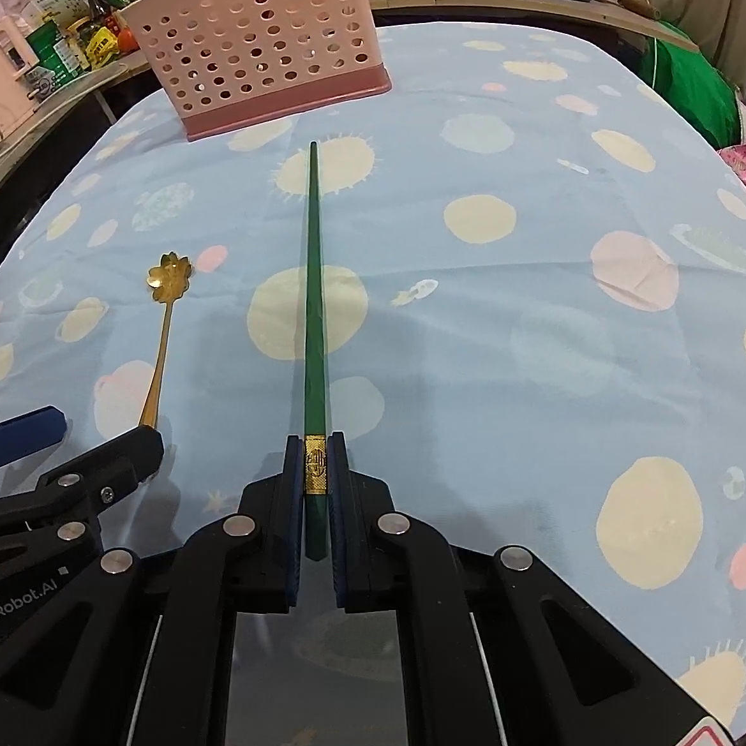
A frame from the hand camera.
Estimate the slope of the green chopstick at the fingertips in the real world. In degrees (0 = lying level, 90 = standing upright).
5°
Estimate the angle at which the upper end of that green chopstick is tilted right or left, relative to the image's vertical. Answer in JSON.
{"direction": "left", "degrees": 1}
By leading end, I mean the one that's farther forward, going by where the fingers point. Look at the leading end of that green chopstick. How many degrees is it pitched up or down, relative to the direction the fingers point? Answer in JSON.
{"direction": "up", "degrees": 38}
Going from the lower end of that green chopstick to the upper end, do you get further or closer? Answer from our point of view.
further
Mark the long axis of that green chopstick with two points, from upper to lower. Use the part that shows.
(313, 142) and (317, 561)
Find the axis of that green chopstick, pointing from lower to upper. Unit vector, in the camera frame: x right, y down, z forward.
[-0.09, -0.83, 0.54]
